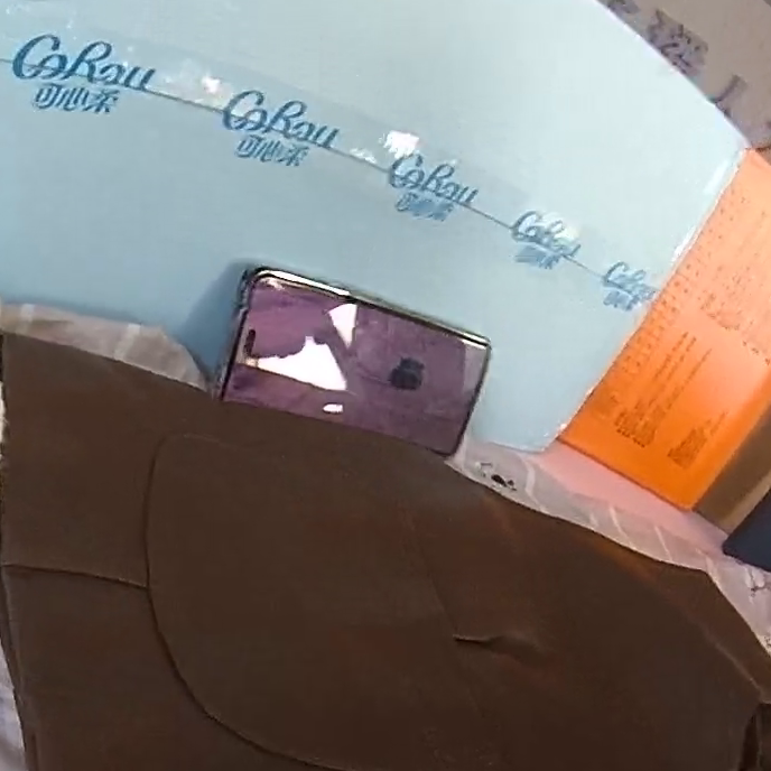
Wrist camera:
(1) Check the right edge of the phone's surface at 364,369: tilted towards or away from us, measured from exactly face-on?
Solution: away from us
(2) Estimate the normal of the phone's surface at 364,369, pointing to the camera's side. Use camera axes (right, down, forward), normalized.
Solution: [0.60, 0.26, -0.76]
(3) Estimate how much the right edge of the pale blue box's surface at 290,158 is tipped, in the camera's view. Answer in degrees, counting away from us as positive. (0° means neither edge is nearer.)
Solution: 27
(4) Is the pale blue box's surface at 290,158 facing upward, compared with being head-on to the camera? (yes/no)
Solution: no
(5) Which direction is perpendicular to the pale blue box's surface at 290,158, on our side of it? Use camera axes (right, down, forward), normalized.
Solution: [0.48, 0.55, -0.68]
